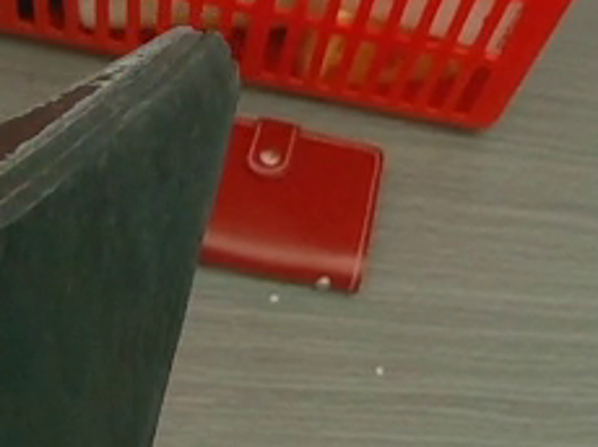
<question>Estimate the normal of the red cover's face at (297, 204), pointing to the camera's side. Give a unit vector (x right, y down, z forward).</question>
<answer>x=0.15, y=-0.53, z=-0.84</answer>
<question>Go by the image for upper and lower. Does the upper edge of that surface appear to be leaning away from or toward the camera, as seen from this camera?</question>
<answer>away from the camera</answer>
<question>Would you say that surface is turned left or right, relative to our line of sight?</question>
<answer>right</answer>
